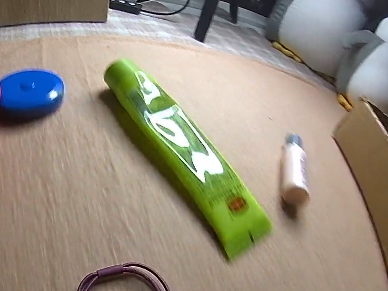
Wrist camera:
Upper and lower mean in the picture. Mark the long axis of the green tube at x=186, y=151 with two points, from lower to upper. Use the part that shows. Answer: x=252, y=246 and x=108, y=65
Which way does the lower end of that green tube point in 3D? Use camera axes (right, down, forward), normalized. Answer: [0.59, 0.75, -0.30]
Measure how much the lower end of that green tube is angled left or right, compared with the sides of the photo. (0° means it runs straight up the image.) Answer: 39 degrees right
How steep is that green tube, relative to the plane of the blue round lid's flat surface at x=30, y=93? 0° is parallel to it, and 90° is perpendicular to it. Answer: 4 degrees
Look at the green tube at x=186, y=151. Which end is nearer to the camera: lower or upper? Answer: lower
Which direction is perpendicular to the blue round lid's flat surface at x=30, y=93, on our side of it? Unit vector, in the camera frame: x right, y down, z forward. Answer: [0.41, -0.66, -0.63]
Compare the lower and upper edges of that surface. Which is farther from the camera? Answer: upper
